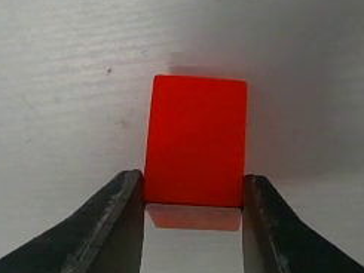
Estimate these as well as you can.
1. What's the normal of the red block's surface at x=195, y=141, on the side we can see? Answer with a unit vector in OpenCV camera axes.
x=-0.05, y=-0.18, z=-0.98
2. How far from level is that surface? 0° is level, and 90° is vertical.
37°
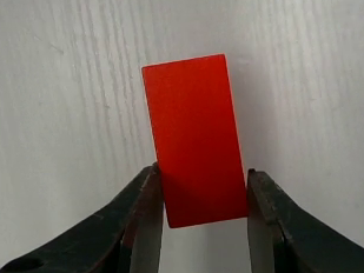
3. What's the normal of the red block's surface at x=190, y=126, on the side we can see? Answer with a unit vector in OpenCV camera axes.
x=-0.07, y=0.12, z=-0.99
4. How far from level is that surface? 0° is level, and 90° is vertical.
2°
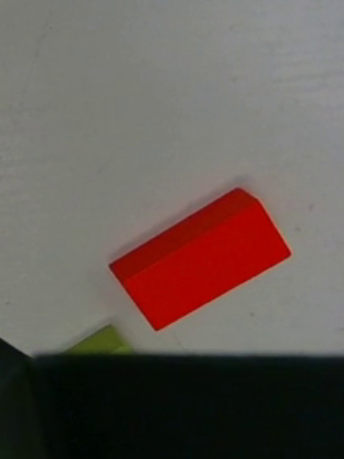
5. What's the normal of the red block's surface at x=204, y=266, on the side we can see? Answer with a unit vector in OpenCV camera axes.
x=0.38, y=0.40, z=-0.84
